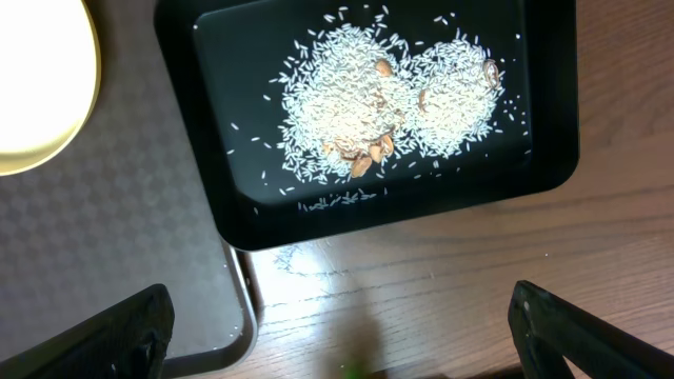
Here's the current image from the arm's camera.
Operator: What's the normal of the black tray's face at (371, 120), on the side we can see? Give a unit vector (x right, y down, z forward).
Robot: [0.04, 0.25, -0.97]
